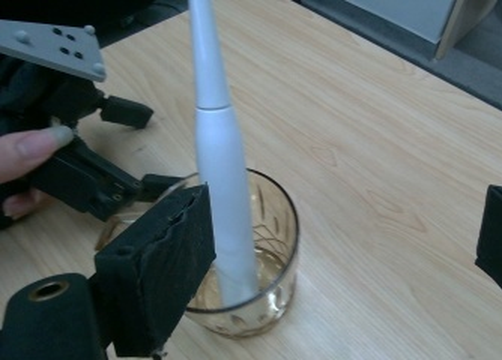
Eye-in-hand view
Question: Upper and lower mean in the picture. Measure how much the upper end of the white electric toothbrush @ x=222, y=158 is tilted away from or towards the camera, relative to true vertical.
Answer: 34 deg away

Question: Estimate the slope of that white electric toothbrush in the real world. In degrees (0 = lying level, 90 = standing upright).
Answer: 56 deg

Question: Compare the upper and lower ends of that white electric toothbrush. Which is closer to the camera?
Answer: upper

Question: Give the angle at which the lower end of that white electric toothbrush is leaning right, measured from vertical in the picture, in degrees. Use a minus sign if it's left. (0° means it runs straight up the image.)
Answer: 9

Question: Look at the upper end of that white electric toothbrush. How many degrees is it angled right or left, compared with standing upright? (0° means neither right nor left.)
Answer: 10 deg right

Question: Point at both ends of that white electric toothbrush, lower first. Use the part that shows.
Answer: x=245, y=302 and x=198, y=0

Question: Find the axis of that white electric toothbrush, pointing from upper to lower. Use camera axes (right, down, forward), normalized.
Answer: [0.11, 0.93, 0.36]

